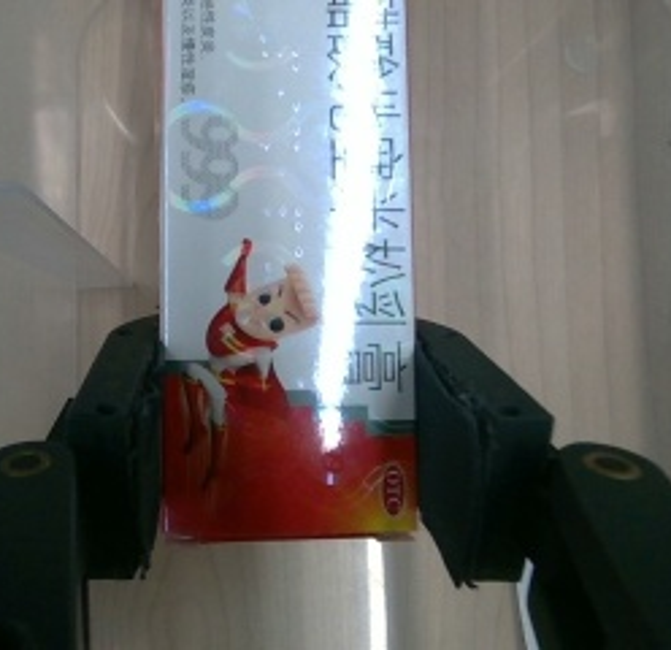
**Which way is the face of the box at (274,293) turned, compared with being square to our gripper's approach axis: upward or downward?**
Up.

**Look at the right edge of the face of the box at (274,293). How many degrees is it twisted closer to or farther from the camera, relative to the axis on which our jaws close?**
Closer by 1 deg.

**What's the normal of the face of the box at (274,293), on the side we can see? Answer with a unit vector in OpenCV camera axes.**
[0.16, -0.05, -0.99]

